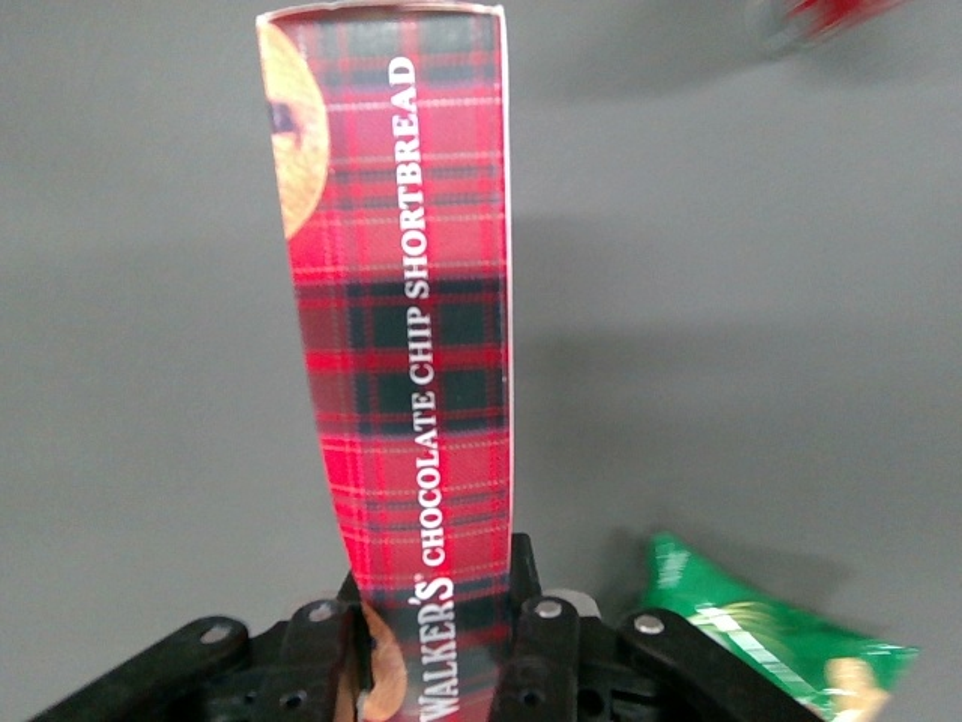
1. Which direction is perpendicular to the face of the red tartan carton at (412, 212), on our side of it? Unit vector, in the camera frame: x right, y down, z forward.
x=0.08, y=0.36, z=-0.93
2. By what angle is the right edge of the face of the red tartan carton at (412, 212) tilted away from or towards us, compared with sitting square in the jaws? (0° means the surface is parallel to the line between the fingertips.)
away from us by 4 degrees
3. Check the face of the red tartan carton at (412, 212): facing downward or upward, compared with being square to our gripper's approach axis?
downward
